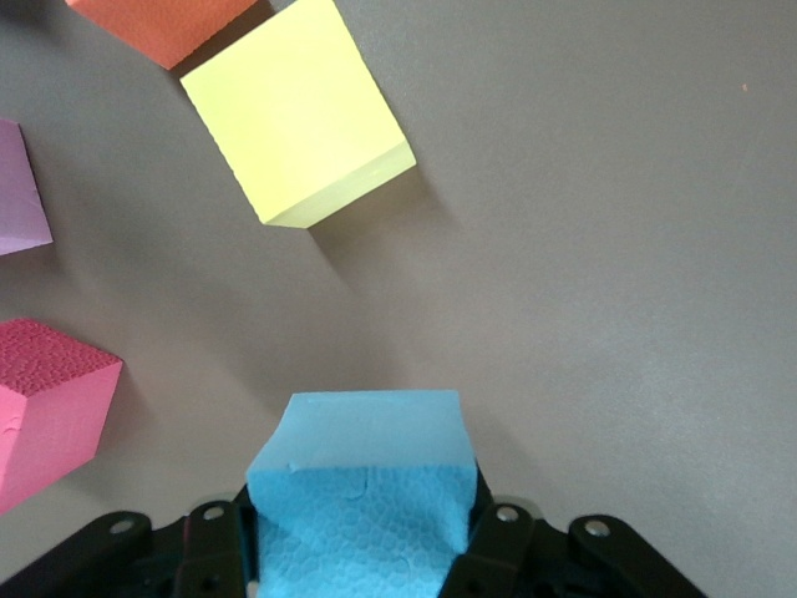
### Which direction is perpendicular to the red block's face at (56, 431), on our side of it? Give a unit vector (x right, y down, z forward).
(0.92, 0.38, -0.06)

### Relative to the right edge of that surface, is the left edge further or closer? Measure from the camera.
Closer.

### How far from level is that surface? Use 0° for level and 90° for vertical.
90 degrees.

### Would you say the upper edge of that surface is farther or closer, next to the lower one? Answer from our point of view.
Closer.

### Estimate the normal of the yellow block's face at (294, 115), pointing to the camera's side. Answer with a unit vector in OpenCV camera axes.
(-0.11, 0.15, -0.98)

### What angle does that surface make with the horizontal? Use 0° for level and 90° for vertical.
2 degrees.

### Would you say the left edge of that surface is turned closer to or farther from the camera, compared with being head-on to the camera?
Farther from the camera.

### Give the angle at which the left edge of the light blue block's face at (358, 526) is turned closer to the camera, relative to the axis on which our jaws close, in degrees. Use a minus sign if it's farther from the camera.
0

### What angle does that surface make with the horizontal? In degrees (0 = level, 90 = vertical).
6 degrees.

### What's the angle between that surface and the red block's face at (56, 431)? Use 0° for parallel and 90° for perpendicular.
86 degrees.

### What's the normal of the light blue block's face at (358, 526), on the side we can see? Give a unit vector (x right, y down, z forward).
(-0.01, 0.07, -1.00)

